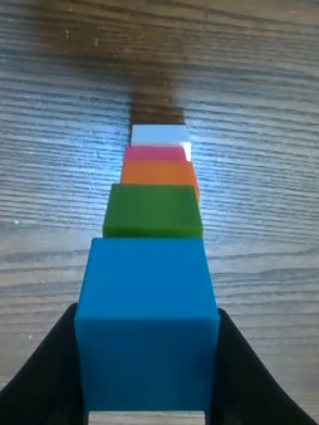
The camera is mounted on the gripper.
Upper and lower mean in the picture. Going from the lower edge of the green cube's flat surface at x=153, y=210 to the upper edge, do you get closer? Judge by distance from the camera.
no
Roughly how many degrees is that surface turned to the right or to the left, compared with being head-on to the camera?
right by 1 degree
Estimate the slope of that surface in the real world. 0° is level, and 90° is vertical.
85 degrees
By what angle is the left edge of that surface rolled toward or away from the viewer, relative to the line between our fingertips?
away by 1 degree
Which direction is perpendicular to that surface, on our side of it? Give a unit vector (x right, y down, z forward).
x=0.02, y=-0.84, z=-0.54
